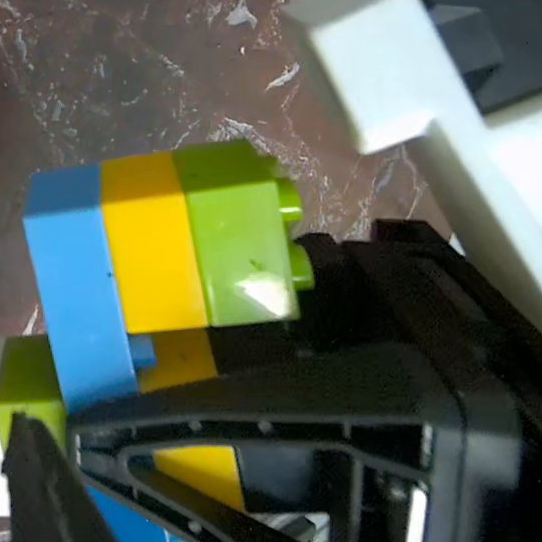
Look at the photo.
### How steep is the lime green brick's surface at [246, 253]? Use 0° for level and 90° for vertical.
42 degrees

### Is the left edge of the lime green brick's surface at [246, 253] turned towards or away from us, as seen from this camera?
Towards

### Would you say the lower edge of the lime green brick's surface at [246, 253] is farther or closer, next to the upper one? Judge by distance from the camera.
Farther

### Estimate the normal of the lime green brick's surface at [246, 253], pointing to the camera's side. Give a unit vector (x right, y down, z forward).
x=0.36, y=0.41, z=-0.84

